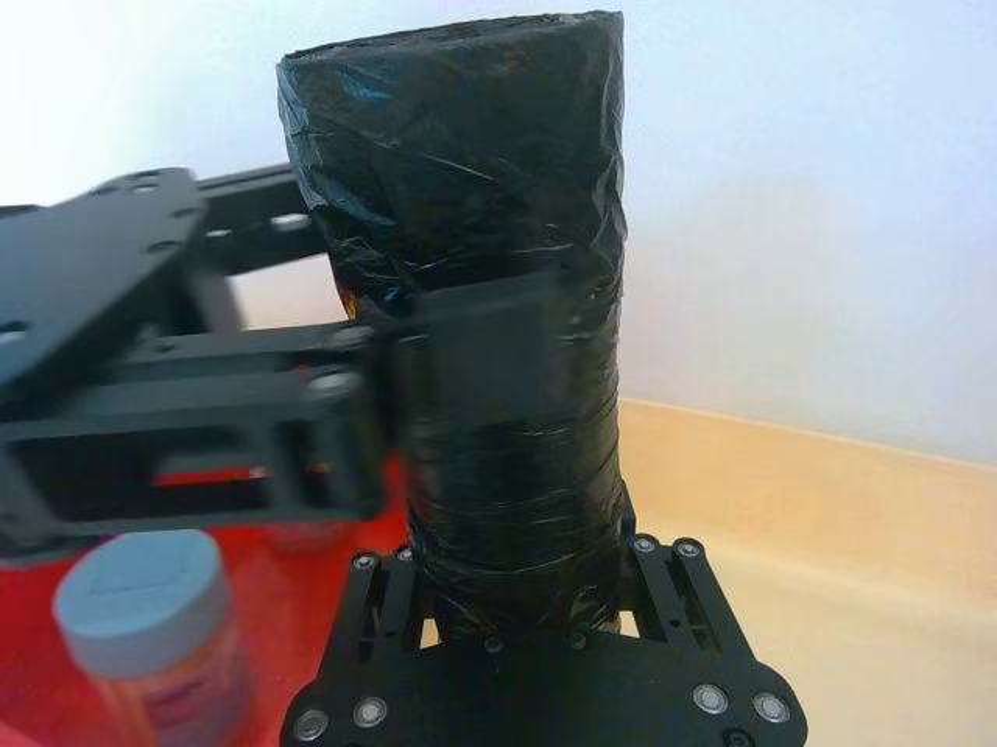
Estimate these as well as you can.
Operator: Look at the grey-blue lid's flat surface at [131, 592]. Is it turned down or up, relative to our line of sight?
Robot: Up
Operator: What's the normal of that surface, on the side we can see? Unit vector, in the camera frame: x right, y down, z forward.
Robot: [0.05, -0.84, -0.53]
